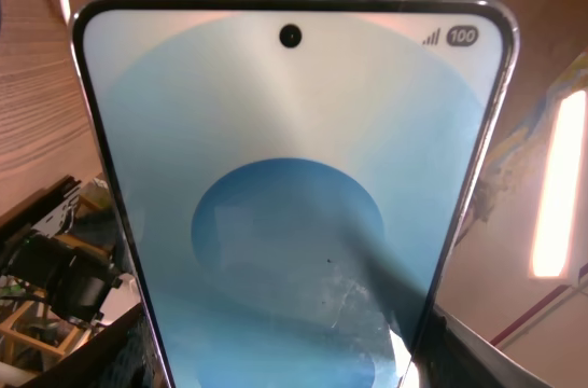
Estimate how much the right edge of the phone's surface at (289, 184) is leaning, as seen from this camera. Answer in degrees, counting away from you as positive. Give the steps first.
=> Normal (right, down, forward): (0.00, 0.48, -0.88)
Result: -1
